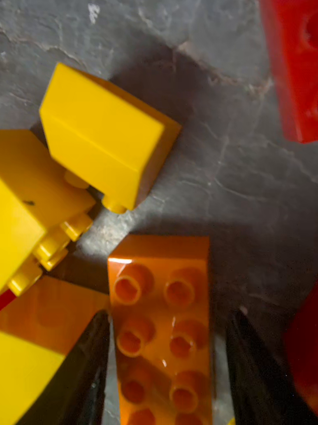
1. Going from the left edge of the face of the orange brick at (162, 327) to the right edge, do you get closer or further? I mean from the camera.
Closer
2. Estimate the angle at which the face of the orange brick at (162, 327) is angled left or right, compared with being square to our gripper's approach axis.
10° left
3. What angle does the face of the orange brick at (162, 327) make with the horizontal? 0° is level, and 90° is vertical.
4°
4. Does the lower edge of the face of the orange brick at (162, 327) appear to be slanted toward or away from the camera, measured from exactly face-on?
Away
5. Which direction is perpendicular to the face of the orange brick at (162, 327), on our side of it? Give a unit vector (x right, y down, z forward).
[-0.17, 0.24, -0.96]
